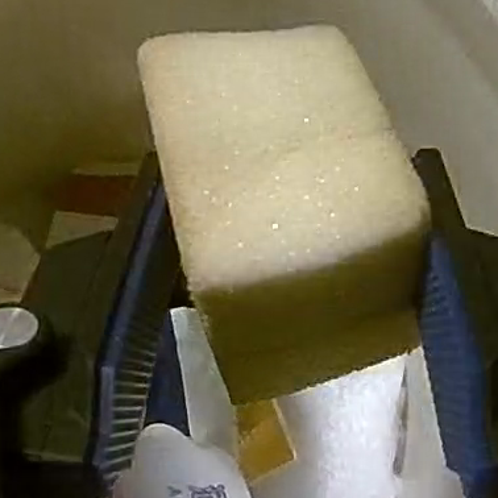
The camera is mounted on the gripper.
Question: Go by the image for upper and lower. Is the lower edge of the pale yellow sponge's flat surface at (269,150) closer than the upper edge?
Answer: Yes.

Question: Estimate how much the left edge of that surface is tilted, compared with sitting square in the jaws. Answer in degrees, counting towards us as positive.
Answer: 0

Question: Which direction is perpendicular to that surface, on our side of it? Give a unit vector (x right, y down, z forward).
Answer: x=-0.04, y=-0.49, z=-0.87

